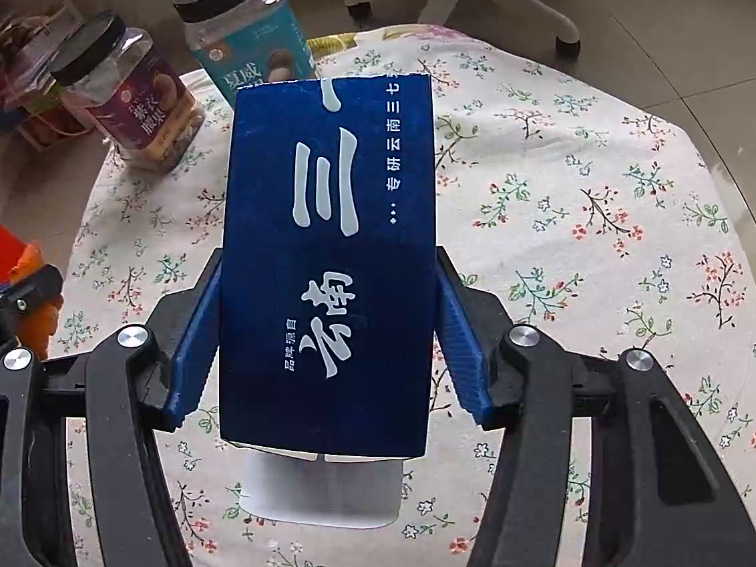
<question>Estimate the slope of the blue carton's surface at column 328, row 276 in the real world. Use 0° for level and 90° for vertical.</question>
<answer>28°</answer>
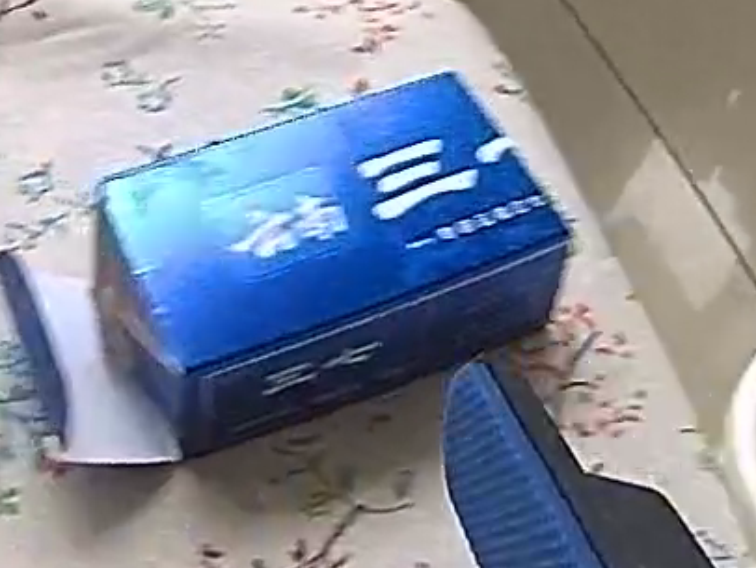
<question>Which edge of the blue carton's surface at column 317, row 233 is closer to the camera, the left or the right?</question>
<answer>left</answer>
